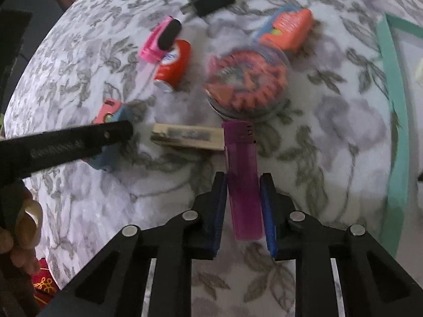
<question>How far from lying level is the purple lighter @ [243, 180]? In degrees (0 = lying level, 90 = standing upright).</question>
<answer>13°</answer>
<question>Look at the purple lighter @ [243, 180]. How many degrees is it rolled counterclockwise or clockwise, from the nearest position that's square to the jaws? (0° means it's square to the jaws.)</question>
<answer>6° counterclockwise</answer>
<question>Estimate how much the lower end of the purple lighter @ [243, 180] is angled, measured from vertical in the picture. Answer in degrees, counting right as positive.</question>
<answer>5</answer>
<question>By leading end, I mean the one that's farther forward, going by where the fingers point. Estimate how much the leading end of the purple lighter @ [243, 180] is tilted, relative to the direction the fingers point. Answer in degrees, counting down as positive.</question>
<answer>-67</answer>
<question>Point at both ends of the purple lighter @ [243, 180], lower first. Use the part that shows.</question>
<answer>[249, 240] and [238, 120]</answer>
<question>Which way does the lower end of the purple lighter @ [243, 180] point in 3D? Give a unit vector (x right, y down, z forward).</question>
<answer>x=0.08, y=1.00, z=0.01</answer>
